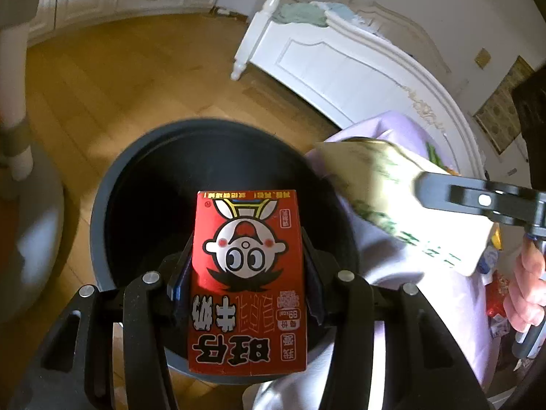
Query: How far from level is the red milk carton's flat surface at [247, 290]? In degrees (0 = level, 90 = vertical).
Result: 24°.
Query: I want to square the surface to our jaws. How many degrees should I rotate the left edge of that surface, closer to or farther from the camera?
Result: Turn it 1° closer to the camera.
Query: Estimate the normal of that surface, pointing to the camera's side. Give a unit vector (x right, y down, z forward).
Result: x=0.10, y=-0.39, z=-0.92
